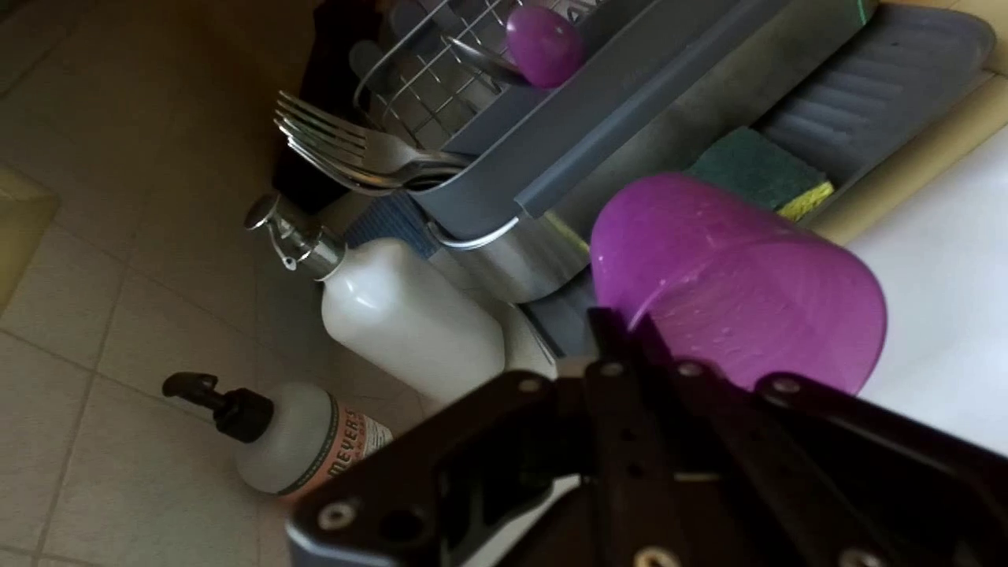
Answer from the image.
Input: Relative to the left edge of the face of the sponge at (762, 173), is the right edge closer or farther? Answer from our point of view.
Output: closer
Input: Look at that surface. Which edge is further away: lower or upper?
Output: upper
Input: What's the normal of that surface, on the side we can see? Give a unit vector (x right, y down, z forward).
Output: (-0.55, -0.51, -0.66)
